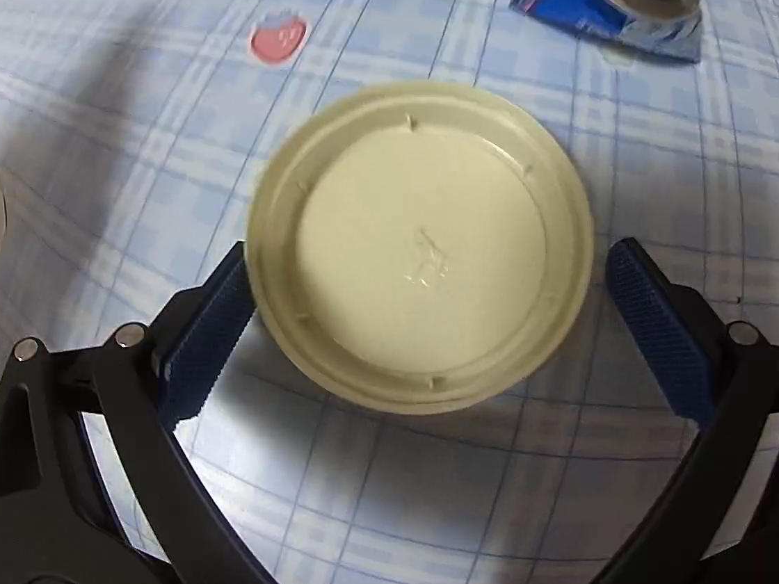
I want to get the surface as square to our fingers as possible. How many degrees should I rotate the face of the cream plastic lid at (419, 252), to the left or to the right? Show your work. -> Normal (right, down, forward): [-0.16, -0.06, -0.99]
Fingers: [0.10, -0.60, 0.80]
Result: turn it 4 degrees right
